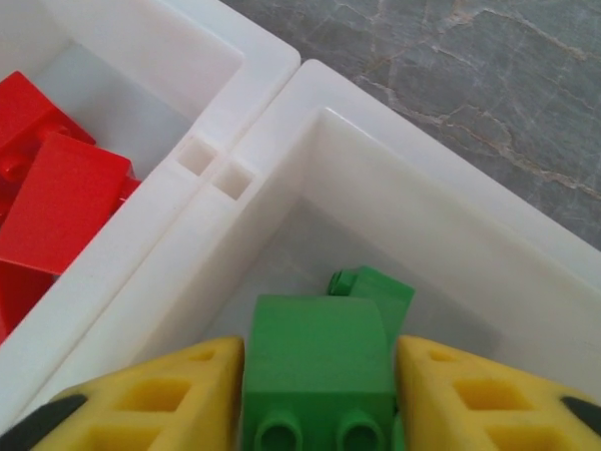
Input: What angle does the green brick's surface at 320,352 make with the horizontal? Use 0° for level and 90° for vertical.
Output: 43 degrees
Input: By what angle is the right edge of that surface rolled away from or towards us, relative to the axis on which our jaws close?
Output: away from us by 3 degrees
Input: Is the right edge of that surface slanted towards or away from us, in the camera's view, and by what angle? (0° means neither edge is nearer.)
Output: away from us by 3 degrees
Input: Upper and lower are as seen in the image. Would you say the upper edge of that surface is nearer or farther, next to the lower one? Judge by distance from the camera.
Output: farther
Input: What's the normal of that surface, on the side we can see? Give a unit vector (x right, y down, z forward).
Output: (0.02, -0.81, -0.58)
